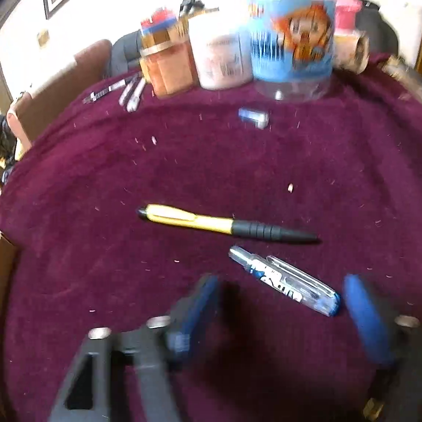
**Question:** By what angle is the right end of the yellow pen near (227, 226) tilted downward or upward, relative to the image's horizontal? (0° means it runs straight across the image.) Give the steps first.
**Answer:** Ends: right (318, 240); left (137, 209)
Result: 10 deg downward

